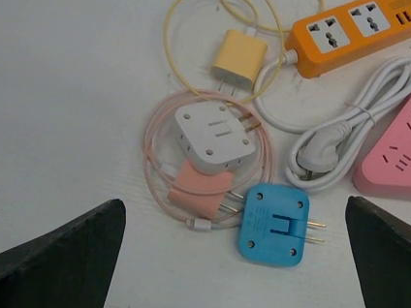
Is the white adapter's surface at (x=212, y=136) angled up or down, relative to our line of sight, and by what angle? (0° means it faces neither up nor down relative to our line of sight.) up by 39°
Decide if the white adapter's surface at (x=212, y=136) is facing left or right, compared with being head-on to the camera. right
